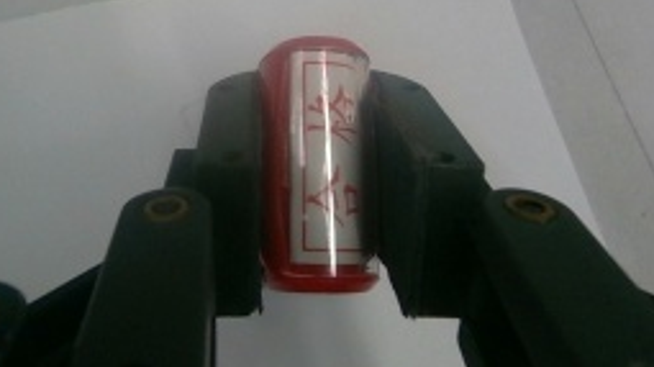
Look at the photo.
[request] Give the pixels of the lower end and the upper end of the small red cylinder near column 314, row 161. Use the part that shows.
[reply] column 315, row 291 and column 313, row 37
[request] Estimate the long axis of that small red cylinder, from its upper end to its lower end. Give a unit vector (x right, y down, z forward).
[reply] [0.01, 0.98, -0.17]
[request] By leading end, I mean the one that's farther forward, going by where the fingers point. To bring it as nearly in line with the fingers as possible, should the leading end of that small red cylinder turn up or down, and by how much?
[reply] turn it down by 53°
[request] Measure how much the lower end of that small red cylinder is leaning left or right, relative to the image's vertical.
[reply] 0°
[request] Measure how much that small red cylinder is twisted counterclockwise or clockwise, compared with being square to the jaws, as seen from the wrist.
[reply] clockwise by 1°
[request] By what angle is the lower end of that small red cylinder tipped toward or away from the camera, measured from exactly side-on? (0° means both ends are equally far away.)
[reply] toward the camera by 13°
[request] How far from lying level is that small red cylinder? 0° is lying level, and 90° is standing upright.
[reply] 4°
